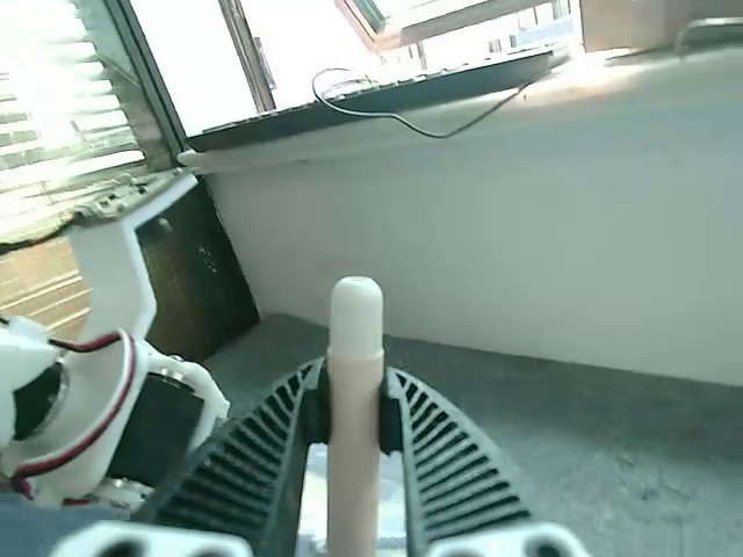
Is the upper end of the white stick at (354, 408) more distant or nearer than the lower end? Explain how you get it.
Ends: upper (356, 278); lower (352, 556)
Axis, lower to upper (right, down, forward): (0.02, -0.99, -0.13)
Result: Nearer
